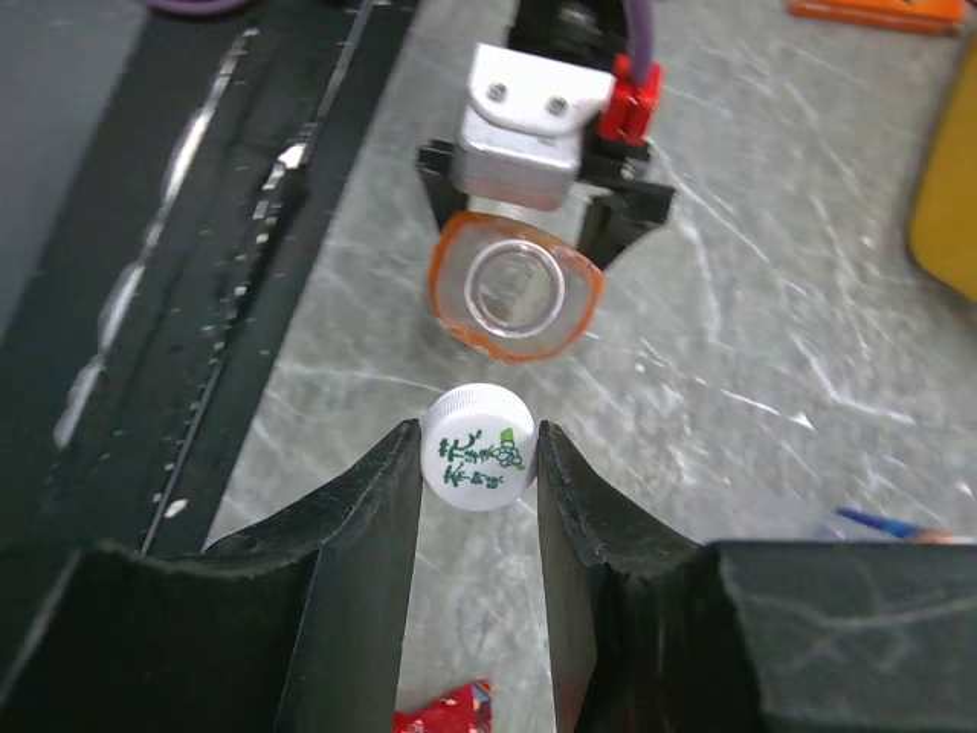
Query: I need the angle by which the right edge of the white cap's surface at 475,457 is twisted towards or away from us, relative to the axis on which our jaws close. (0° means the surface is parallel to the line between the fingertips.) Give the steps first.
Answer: Normal (right, down, forward): (0.07, 0.36, -0.93)
Line between the fingertips: (1.00, 0.00, -0.03)
Result: Away by 6 degrees
